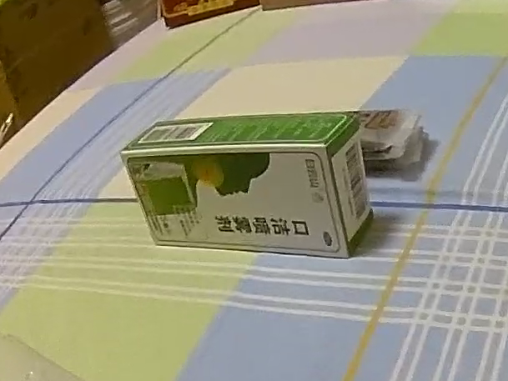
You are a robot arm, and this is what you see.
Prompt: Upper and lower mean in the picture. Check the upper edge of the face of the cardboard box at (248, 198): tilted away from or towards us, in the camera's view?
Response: towards us

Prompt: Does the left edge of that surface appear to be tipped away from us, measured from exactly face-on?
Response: yes

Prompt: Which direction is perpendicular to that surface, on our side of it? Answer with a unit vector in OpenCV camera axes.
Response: (-0.50, 0.50, -0.71)

